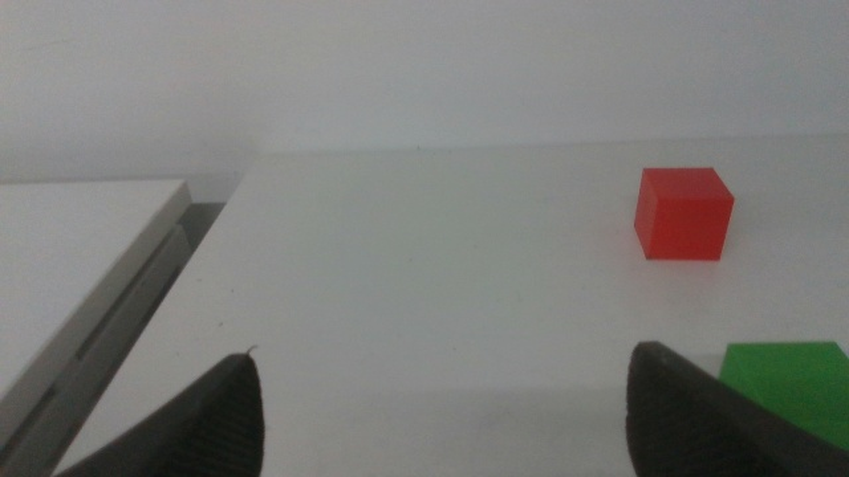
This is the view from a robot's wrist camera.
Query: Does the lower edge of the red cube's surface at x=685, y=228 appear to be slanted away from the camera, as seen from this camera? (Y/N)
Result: Y
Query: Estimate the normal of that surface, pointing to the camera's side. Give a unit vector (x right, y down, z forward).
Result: [-0.14, 0.55, -0.83]
